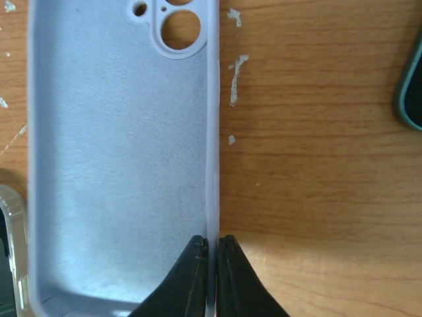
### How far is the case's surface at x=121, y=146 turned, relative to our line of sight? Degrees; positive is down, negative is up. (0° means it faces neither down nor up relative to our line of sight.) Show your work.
Normal (right, down, forward): (-0.23, 0.12, -0.96)
Result: 5

